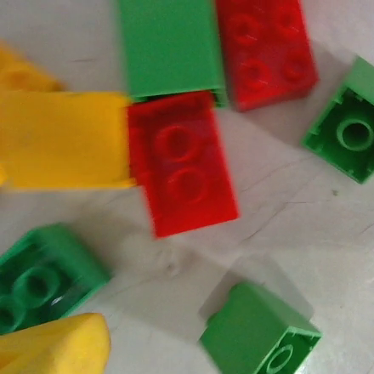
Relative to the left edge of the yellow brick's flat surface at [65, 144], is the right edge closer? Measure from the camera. Yes
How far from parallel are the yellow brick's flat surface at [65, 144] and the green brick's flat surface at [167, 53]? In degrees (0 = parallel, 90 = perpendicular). 1 degree
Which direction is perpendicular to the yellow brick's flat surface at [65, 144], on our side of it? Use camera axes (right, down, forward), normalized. (-0.18, 0.00, -0.98)
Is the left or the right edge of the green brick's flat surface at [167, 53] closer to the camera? Right
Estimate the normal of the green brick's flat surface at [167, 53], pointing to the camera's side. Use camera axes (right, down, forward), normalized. (-0.17, -0.01, -0.99)
